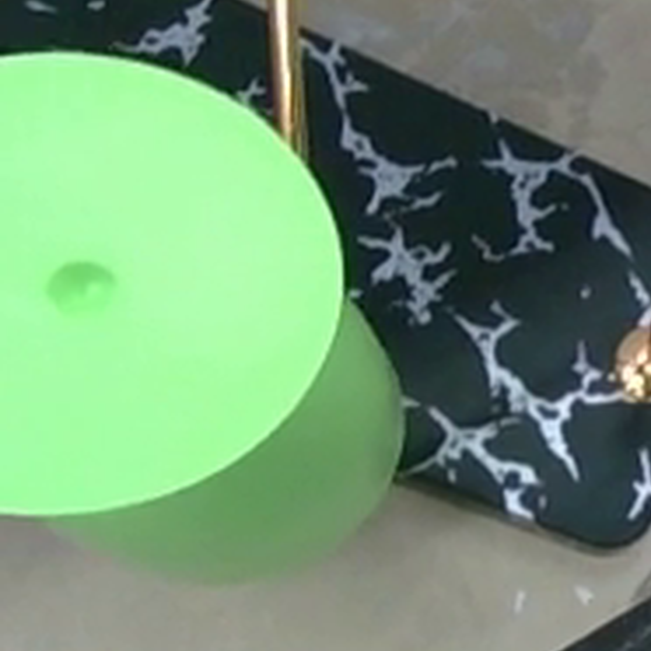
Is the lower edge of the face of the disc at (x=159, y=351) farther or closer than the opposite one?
Closer

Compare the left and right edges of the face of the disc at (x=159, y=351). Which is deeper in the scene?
Left

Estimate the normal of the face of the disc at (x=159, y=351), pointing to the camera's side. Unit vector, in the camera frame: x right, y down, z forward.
x=-0.13, y=-0.24, z=-0.96

